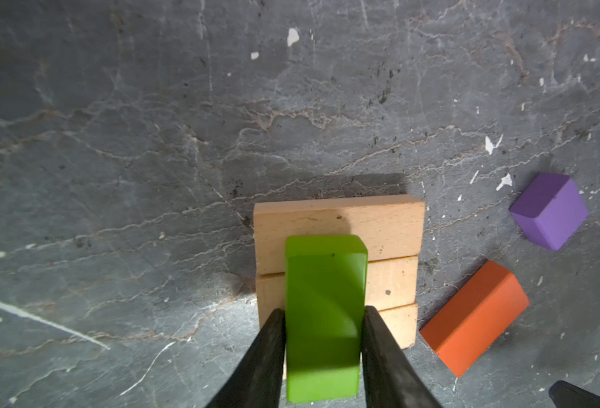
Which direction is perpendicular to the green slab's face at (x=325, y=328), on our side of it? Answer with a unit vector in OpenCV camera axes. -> (-0.01, 0.28, -0.96)
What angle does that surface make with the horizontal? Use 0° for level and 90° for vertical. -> 8 deg
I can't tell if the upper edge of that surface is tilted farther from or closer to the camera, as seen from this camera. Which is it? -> closer to the camera
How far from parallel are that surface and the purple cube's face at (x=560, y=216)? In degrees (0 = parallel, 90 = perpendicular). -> 8 deg
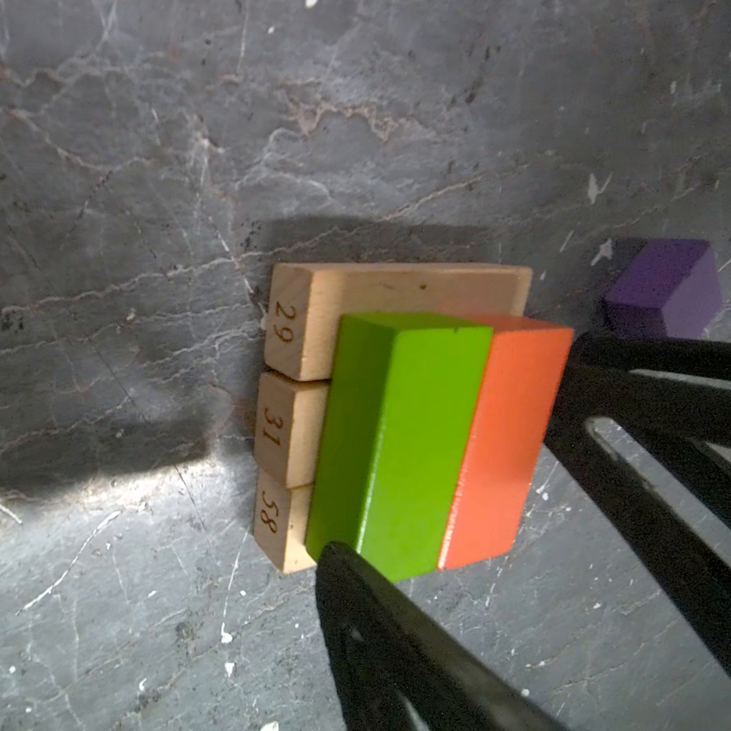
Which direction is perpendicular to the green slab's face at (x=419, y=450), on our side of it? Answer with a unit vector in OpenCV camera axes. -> (0.71, 0.28, -0.65)
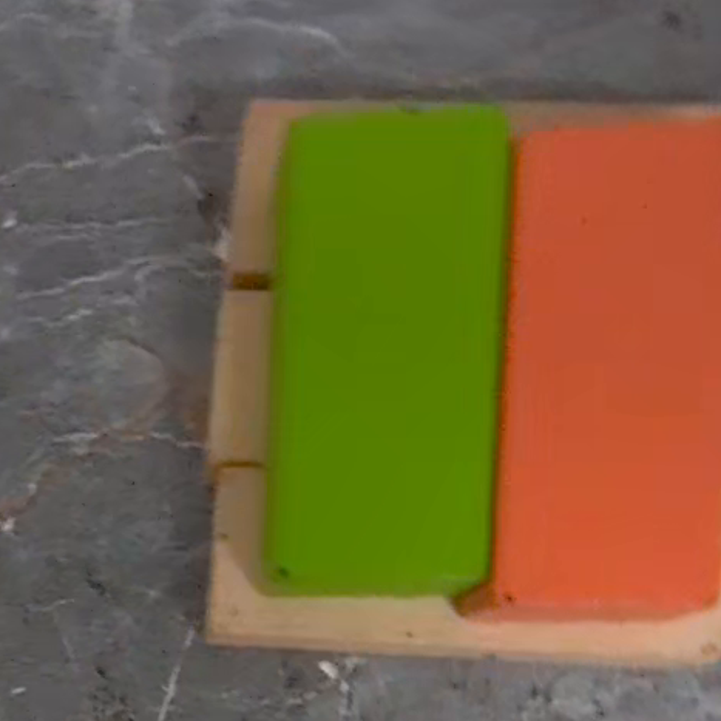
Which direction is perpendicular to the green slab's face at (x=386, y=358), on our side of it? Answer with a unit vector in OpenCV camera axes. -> (0.19, -0.33, -0.93)
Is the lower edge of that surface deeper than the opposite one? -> nope
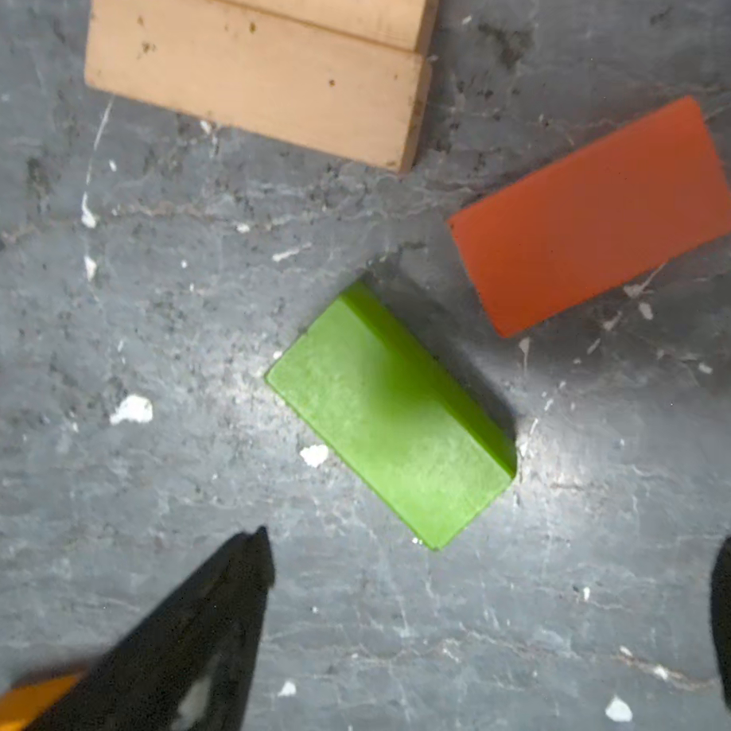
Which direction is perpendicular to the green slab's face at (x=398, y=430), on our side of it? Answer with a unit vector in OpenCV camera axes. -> (-0.27, 0.33, -0.91)
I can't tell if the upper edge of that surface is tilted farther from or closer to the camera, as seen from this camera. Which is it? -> closer to the camera
